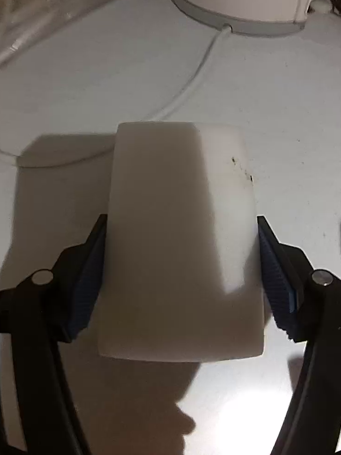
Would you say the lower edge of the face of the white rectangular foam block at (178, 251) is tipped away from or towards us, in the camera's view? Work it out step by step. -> Normal (right, down, forward): x=0.00, y=-0.25, z=-0.97
Result: Towards us.
